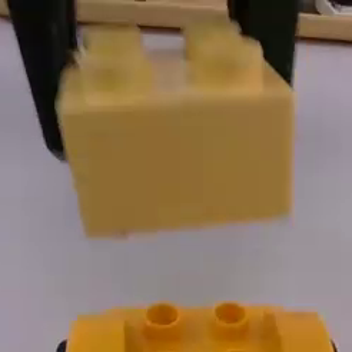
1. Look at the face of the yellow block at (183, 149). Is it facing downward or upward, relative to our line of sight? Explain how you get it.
Normal (right, down, forward): [0.11, 0.37, -0.92]
Result: Down.
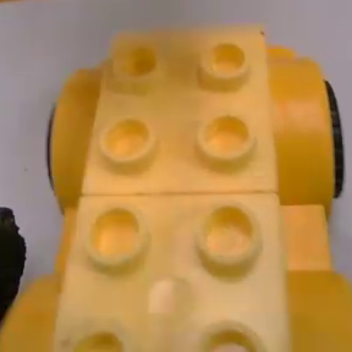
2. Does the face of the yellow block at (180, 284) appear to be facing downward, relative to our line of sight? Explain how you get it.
Normal (right, down, forward): [-0.08, -0.48, -0.87]
Result: No.
